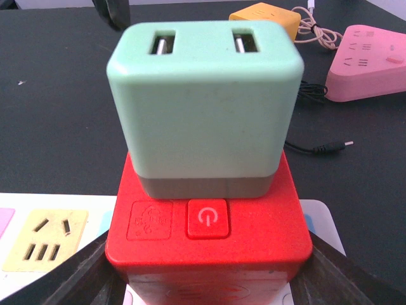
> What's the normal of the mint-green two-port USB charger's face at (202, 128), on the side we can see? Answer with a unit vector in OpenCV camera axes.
(0.02, 0.71, -0.70)
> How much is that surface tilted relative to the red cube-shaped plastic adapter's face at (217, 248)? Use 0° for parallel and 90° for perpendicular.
88 deg.
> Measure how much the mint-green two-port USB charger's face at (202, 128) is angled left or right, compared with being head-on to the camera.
1 deg right.
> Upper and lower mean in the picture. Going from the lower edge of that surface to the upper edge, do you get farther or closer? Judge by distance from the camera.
Closer.
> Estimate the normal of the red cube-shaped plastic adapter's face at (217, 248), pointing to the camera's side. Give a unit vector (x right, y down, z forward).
(-0.01, -0.67, -0.74)
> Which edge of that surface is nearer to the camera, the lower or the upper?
The lower edge.
